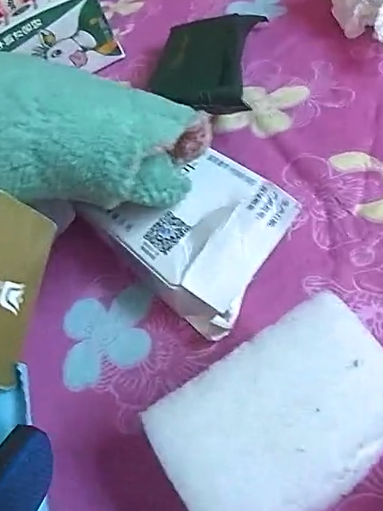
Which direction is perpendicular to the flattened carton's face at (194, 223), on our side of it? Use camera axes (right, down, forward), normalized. x=-0.34, y=-0.51, z=-0.79
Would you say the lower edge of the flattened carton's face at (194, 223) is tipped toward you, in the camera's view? Yes
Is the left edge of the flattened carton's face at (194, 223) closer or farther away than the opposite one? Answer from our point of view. Farther away
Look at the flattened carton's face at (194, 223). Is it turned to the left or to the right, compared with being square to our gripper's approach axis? To the left
